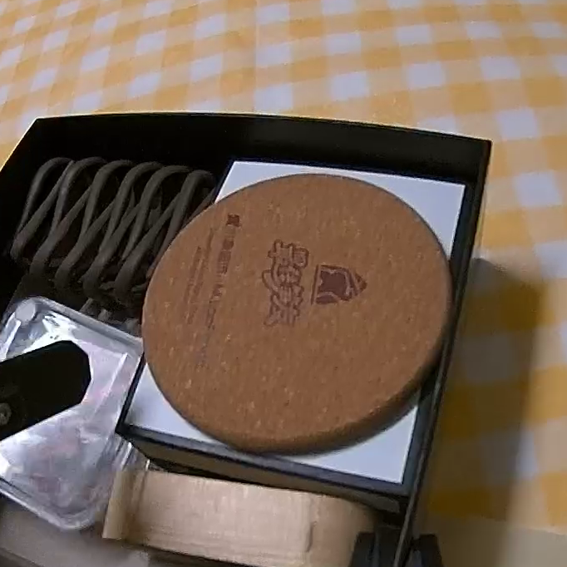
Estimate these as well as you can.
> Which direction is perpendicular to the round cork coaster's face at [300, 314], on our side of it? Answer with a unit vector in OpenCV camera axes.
(-0.21, -0.53, -0.82)
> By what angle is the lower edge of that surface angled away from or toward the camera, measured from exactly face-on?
30° toward
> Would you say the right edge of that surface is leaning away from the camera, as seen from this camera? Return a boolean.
false
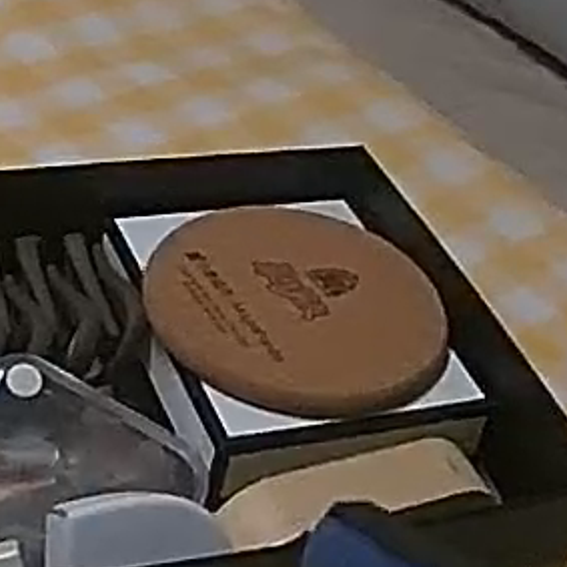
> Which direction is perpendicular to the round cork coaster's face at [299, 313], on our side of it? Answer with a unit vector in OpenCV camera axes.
(0.20, -0.78, -0.59)
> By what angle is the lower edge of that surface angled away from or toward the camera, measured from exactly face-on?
52° toward
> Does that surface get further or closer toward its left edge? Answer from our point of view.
closer
